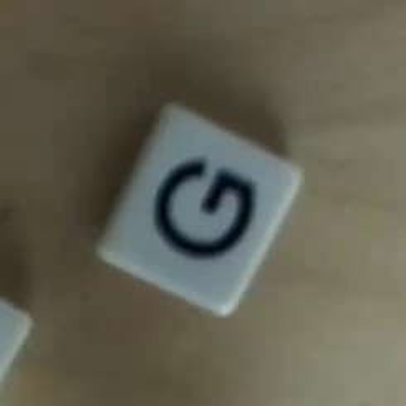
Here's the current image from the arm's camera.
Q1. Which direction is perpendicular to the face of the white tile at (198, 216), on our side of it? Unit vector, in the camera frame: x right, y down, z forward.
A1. x=0.21, y=0.12, z=-0.97

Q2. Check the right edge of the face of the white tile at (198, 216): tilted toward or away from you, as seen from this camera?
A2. away

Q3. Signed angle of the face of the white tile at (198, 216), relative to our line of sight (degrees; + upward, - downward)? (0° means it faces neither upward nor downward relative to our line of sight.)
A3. -8

